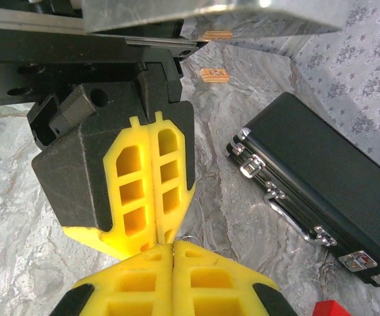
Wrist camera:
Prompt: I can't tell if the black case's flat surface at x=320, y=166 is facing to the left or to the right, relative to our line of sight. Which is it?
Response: Right.

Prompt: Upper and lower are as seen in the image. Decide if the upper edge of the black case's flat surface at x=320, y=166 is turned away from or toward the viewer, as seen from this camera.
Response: Away.

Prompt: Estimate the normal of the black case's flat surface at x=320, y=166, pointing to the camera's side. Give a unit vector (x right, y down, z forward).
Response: x=0.38, y=-0.55, z=-0.74

